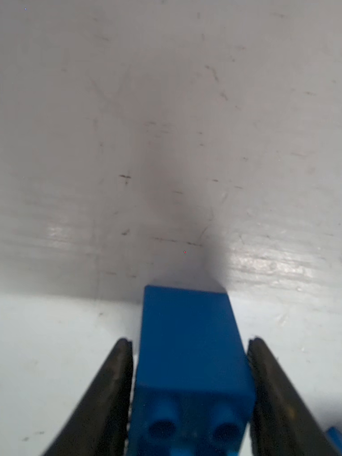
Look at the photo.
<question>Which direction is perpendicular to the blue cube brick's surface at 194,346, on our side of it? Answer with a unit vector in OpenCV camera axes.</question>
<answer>[0.11, -0.92, -0.38]</answer>
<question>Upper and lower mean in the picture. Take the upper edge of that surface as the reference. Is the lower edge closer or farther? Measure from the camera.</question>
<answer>Closer</answer>
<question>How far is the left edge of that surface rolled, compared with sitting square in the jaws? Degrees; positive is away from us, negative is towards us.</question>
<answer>-7</answer>
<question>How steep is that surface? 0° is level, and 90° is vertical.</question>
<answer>87 degrees</answer>
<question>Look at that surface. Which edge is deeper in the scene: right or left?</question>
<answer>Right</answer>
